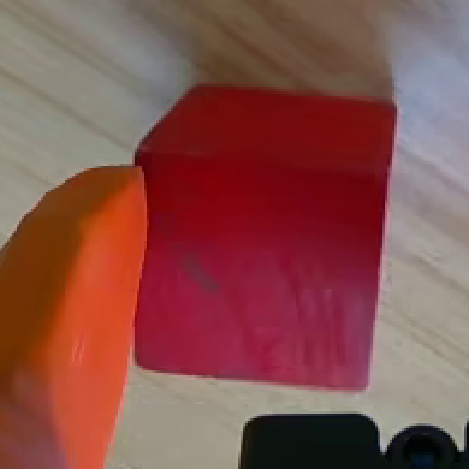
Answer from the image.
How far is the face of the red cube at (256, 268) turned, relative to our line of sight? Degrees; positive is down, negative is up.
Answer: 26
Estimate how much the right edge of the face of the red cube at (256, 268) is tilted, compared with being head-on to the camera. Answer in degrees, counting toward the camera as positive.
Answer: 7
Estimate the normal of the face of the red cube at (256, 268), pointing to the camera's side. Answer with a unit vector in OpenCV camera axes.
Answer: x=-0.13, y=0.40, z=-0.91
